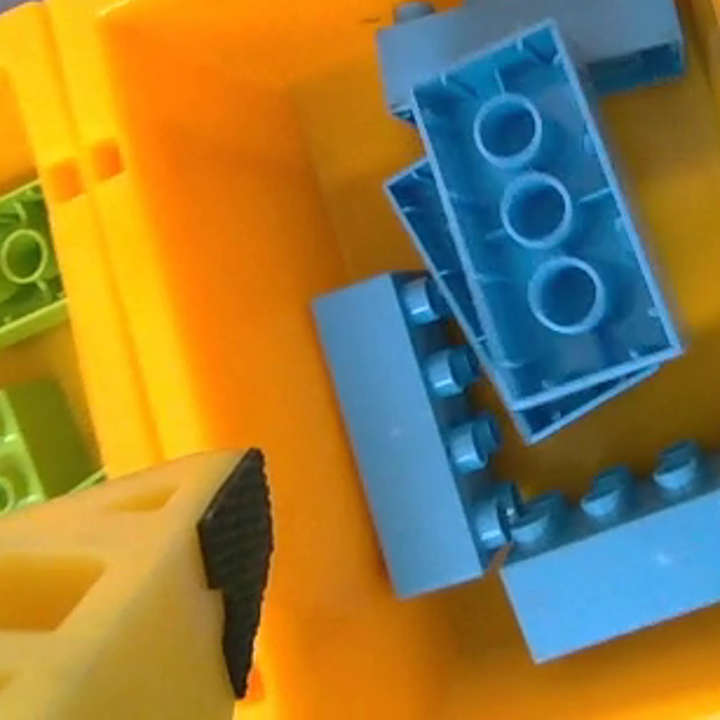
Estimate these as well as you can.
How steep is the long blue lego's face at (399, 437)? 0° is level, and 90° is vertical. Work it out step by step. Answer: Normal (right, down, forward): [-0.35, 0.10, -0.93]
Up: [-0.36, 0.09, -0.93]
Result: 1°
